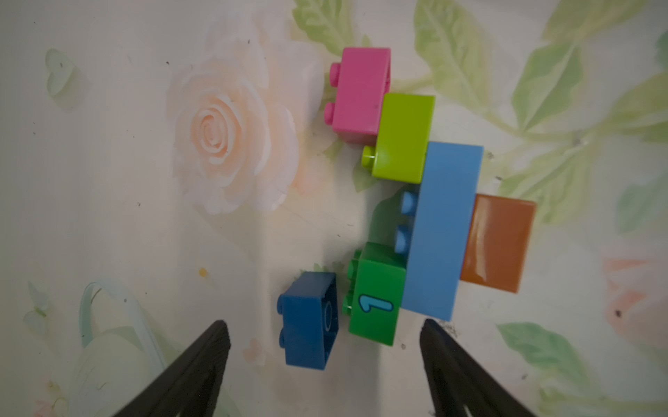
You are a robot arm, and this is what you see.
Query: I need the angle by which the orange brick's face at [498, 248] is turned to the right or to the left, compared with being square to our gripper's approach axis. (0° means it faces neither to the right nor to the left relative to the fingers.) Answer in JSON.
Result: {"direction": "left", "degrees": 17}
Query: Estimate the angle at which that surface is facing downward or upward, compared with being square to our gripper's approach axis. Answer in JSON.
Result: {"direction": "up", "degrees": 25}
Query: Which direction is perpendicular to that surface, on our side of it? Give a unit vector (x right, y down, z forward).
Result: x=-0.23, y=0.06, z=-0.97
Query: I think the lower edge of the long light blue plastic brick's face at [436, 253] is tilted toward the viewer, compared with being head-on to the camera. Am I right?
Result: no
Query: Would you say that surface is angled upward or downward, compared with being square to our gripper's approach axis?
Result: up
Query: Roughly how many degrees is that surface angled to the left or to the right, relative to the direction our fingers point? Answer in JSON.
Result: {"direction": "left", "degrees": 18}
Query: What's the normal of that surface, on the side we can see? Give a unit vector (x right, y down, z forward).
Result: x=-0.26, y=0.11, z=-0.96
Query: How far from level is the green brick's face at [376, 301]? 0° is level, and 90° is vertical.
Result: 5 degrees
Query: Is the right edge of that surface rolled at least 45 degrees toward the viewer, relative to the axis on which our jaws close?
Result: no
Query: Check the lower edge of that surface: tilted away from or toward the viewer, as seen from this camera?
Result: away
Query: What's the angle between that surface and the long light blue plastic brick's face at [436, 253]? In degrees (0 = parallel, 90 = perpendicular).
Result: 4 degrees
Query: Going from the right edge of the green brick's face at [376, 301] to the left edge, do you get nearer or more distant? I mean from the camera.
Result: more distant
